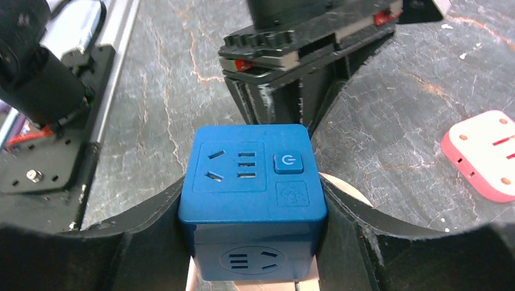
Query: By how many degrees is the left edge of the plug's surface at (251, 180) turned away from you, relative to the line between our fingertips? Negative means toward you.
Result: -1
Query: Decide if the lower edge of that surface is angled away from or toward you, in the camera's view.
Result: toward
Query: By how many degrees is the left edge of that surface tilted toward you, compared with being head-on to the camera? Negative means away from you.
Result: 0
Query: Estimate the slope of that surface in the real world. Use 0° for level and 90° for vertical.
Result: 13°
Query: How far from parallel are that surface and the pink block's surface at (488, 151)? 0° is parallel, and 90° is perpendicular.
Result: 13°
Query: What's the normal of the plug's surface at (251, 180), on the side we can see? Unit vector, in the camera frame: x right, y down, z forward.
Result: x=0.01, y=-0.64, z=-0.77
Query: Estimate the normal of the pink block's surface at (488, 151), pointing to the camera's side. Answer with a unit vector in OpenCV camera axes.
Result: x=-0.14, y=-0.50, z=-0.85
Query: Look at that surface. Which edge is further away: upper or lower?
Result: upper
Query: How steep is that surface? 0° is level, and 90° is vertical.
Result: 1°
